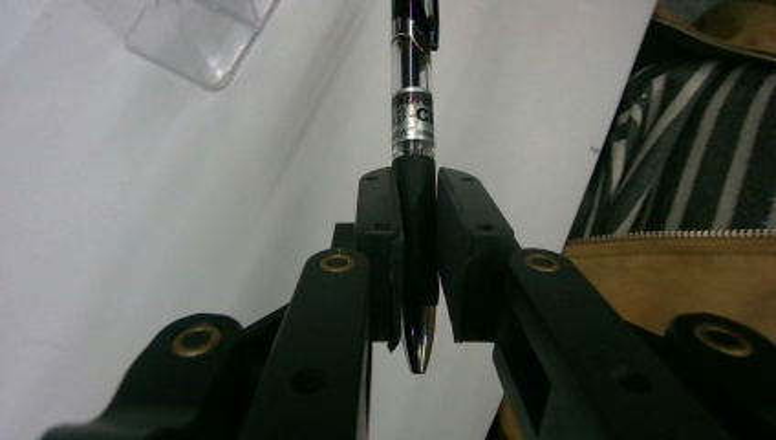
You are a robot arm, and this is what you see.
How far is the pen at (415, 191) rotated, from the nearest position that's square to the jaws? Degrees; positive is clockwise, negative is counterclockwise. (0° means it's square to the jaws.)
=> -2
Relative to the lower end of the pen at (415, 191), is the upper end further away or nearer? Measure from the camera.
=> further away
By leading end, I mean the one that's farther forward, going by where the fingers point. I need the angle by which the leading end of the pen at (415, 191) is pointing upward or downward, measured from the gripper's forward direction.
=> 67° up
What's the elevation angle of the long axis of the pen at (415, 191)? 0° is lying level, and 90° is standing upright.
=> 5°
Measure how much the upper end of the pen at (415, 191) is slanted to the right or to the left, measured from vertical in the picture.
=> 2° left
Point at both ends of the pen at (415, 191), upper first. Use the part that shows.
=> (408, 0) and (422, 373)
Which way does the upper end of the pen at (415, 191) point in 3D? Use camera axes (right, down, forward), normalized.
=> x=-0.03, y=-1.00, z=0.09
